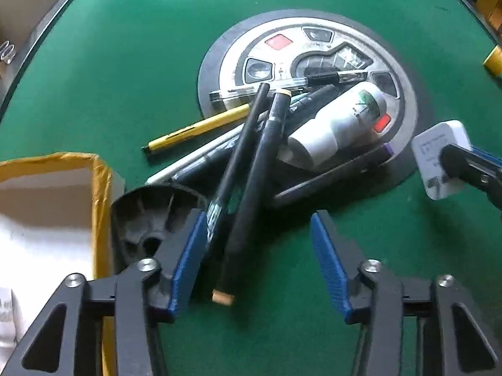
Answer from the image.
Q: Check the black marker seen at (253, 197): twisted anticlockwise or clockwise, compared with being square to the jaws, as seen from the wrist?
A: Clockwise
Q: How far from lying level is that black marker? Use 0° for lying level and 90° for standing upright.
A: 1°
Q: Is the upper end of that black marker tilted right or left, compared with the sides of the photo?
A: Right
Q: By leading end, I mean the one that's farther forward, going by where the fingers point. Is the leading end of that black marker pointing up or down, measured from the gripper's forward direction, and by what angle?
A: Up by 49°
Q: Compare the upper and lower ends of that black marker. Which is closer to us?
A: The lower end
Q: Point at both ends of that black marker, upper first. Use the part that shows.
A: (285, 90) and (219, 303)
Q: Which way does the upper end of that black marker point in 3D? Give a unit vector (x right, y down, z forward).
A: x=0.29, y=-0.92, z=0.27
